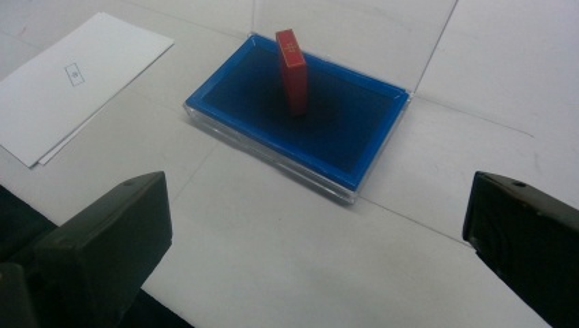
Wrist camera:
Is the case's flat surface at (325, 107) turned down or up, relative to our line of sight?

up

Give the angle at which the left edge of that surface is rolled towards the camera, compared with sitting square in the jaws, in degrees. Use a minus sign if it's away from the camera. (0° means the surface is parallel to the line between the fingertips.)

-5

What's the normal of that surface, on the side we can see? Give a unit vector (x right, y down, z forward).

(-0.07, -0.49, -0.87)

